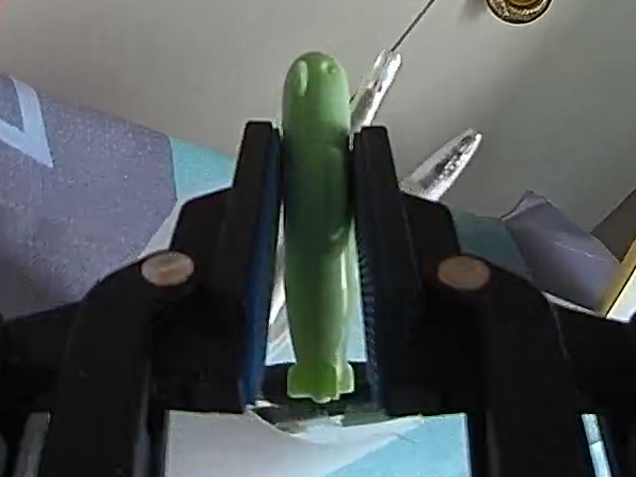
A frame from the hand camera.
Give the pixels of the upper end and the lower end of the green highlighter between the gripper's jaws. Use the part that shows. (316, 52) and (319, 403)
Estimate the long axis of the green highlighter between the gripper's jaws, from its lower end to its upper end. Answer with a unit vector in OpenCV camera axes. [-0.01, -1.00, -0.07]
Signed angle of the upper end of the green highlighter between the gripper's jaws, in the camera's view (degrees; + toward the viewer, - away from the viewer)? 3
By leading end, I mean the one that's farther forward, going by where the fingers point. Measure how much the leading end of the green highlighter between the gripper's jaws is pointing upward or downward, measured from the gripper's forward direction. 56 degrees upward.
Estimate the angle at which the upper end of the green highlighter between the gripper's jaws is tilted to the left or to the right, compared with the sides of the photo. 0 degrees.
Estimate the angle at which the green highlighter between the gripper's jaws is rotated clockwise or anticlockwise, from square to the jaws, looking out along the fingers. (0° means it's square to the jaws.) 1 degree anticlockwise.
